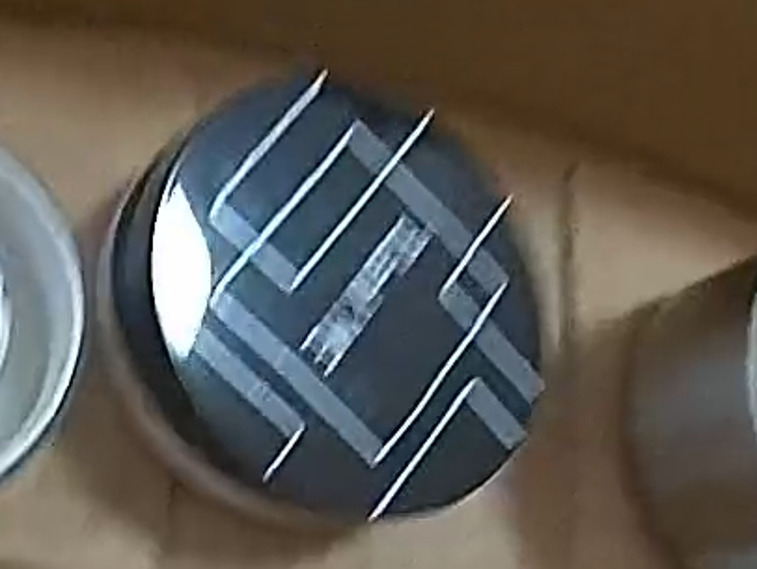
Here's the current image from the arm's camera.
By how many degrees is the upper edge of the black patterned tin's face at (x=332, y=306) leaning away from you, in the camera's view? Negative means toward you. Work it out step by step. Normal (right, down, forward): x=0.51, y=-0.23, z=-0.83
Result: 14
